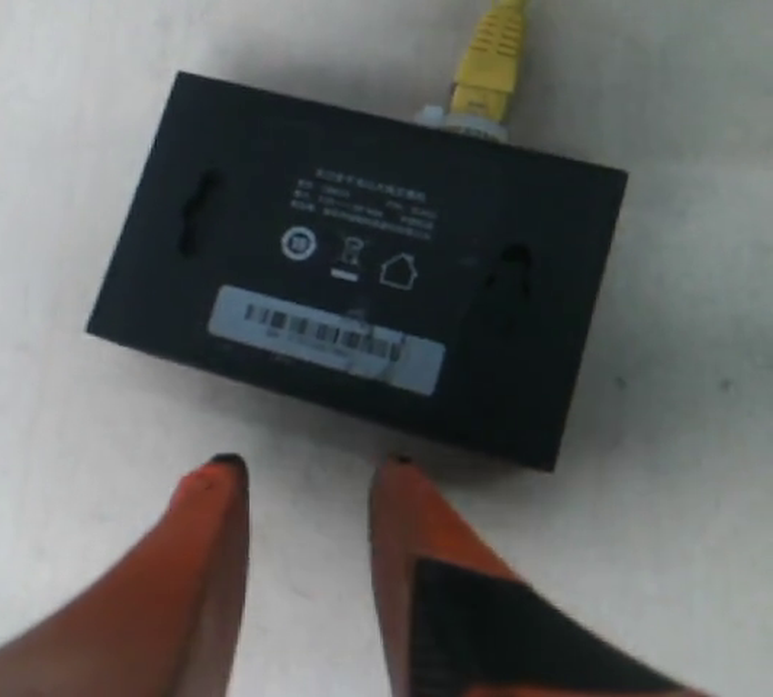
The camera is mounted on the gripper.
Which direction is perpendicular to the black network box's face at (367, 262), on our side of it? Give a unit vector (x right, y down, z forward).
x=0.00, y=-0.15, z=-0.99
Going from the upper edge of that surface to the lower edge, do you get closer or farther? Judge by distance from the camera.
closer
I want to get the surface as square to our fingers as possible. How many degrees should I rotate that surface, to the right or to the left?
turn it to the right by 8 deg
